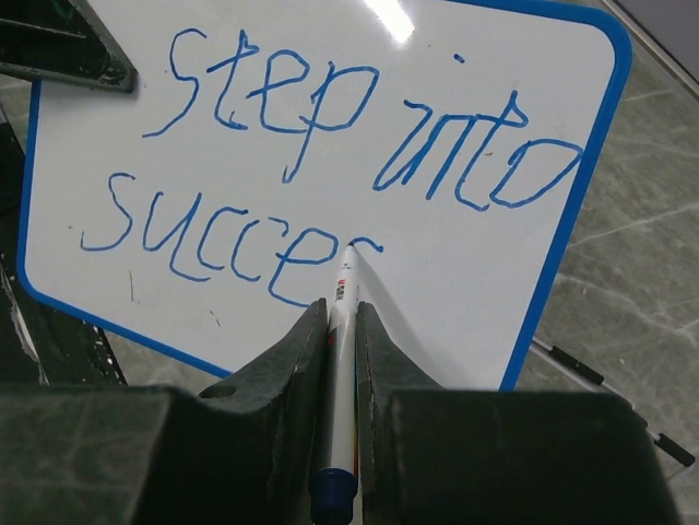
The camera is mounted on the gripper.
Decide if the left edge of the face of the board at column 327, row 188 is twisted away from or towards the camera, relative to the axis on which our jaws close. Away
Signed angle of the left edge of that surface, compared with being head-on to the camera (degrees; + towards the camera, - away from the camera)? -19
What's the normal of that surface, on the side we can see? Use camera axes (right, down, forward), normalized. x=-0.28, y=0.11, z=-0.95
